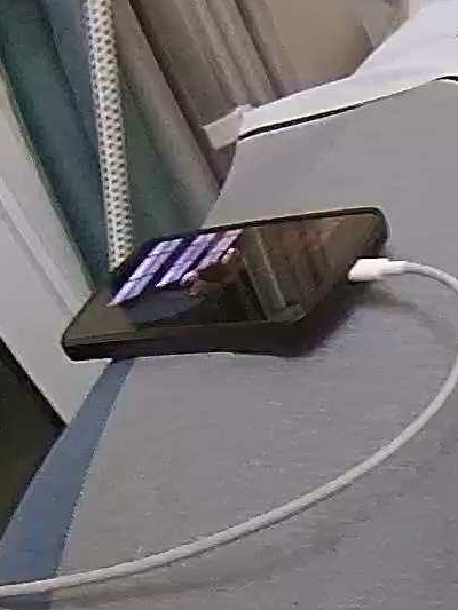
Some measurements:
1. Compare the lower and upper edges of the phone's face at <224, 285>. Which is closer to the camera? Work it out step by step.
Normal (right, down, forward): x=-0.45, y=-0.77, z=-0.46
Result: lower
